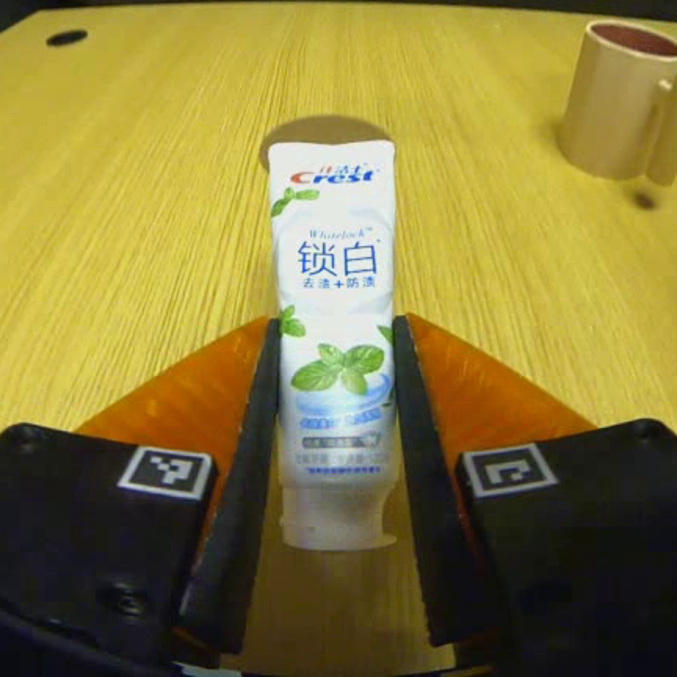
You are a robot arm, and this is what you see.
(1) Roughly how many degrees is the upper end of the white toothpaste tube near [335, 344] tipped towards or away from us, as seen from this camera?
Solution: towards us by 13°
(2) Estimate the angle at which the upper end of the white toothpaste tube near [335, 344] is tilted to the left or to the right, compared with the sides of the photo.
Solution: to the left by 1°
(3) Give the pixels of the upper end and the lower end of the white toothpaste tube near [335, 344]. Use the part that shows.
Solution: [331, 129] and [340, 552]
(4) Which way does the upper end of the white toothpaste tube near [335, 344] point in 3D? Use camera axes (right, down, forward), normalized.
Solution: (-0.02, -0.99, -0.16)
